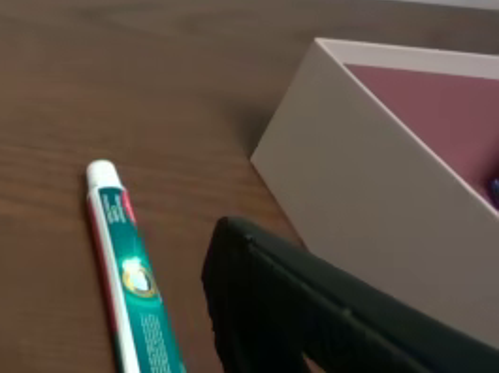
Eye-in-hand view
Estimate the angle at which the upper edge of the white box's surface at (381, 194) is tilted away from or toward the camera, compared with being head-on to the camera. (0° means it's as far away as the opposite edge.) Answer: 2° away from the camera
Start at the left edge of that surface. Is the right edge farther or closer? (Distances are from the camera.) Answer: Closer
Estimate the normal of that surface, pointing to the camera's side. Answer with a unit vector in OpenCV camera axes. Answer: [-0.88, -0.03, -0.48]
